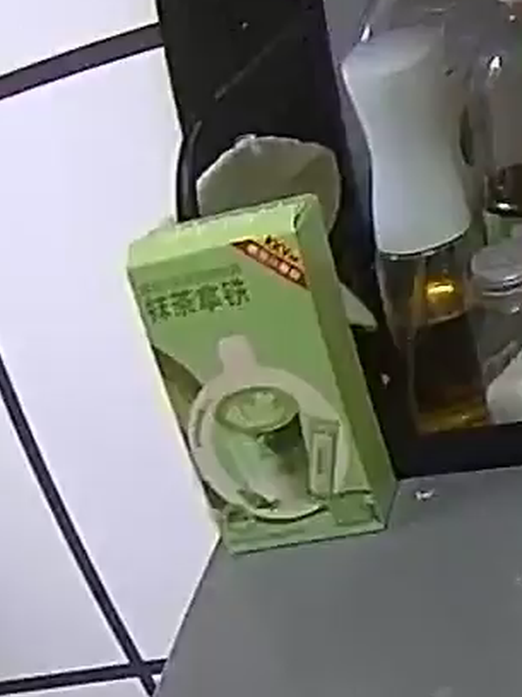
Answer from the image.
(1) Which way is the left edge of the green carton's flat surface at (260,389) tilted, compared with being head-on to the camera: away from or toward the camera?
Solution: Away.
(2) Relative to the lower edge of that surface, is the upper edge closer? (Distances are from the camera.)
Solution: Yes.
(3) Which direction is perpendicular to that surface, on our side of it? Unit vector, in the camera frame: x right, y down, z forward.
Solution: [-0.30, 0.51, -0.81]
